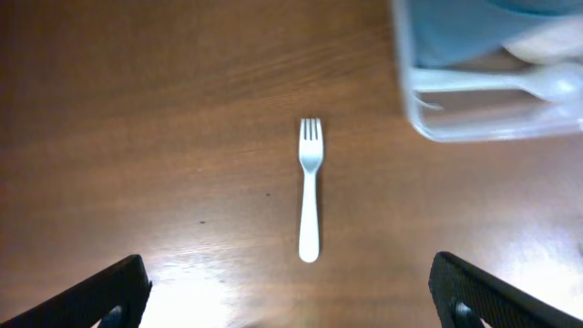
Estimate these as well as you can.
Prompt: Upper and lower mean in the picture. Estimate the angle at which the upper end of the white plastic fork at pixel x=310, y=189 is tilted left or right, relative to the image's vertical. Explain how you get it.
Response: Ends: upper x=311, y=118; lower x=307, y=262
Result: 2° right.

